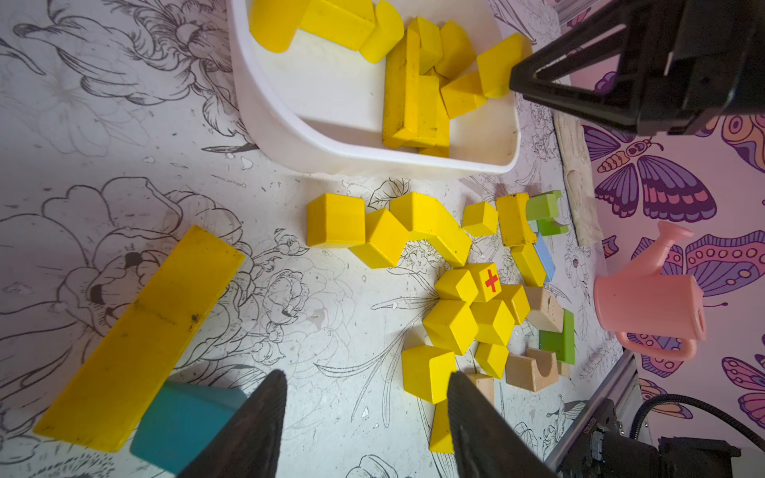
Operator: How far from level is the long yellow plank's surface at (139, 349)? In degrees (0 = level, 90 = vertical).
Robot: 2°
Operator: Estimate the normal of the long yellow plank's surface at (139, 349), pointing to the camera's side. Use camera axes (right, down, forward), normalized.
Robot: x=0.58, y=-0.15, z=-0.80
